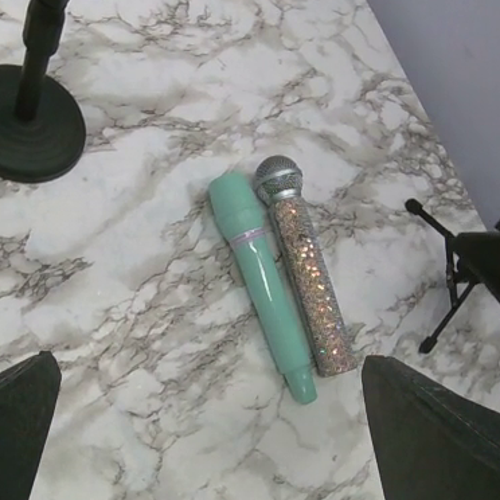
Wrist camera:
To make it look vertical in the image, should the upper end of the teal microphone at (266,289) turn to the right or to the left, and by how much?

Turn it 21° right

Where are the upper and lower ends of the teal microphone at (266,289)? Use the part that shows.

(222,175) and (310,402)

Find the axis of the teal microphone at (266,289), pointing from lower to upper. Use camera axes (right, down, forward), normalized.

[-0.36, -0.92, 0.11]

